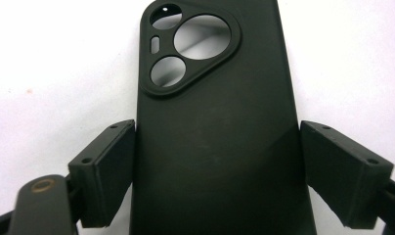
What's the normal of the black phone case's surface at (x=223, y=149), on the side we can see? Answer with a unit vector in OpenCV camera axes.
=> [-0.04, -0.20, -0.98]
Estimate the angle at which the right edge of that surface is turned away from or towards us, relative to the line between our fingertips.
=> 2 degrees towards
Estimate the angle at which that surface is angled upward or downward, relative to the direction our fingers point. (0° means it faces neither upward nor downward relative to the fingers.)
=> 29 degrees up
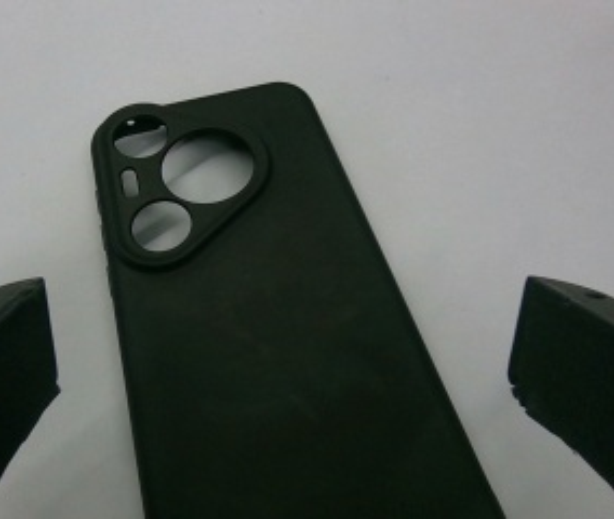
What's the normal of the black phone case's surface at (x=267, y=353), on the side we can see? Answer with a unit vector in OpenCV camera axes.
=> [0.09, -0.47, -0.88]
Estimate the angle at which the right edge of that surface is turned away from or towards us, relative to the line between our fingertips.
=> 2 degrees towards
